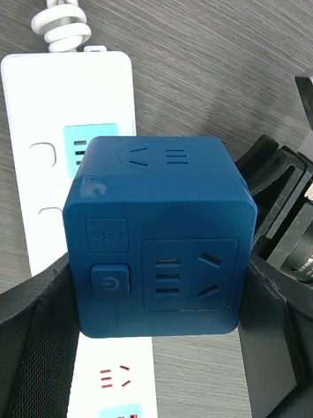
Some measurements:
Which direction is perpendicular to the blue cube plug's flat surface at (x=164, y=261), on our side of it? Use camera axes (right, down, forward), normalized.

x=0.02, y=0.47, z=-0.88

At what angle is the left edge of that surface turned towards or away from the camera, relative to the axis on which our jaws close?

3 degrees towards

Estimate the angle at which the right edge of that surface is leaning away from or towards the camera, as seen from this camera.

3 degrees away

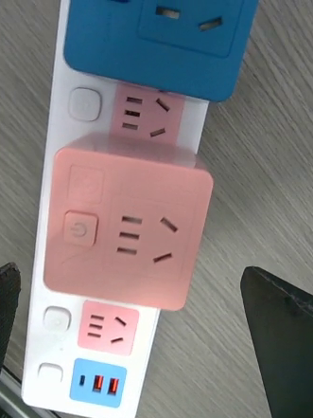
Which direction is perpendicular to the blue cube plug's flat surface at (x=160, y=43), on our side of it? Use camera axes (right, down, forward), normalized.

x=0.01, y=0.29, z=-0.96

